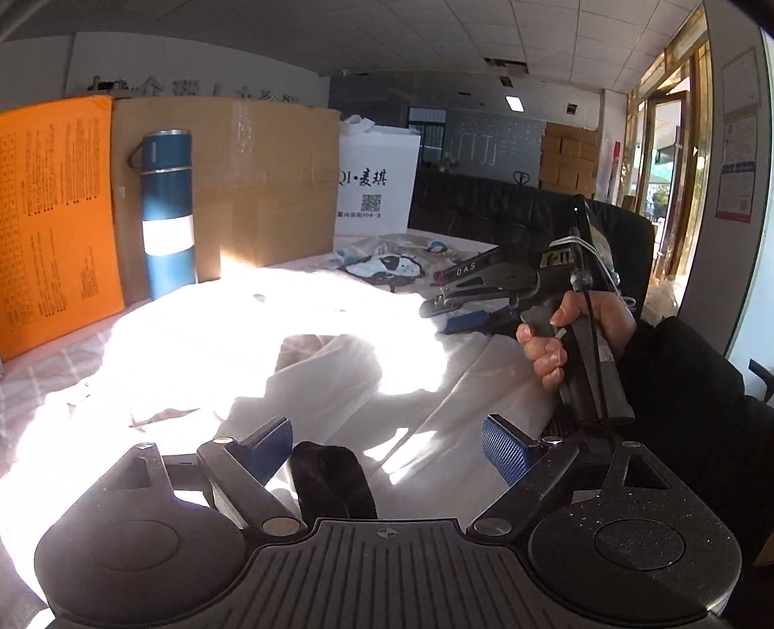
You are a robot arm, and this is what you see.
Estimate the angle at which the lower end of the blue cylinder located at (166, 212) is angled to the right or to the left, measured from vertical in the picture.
3° to the right
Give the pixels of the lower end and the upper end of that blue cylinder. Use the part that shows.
(175, 295) and (165, 129)
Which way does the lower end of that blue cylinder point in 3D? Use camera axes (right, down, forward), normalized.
(-0.08, 0.91, 0.40)
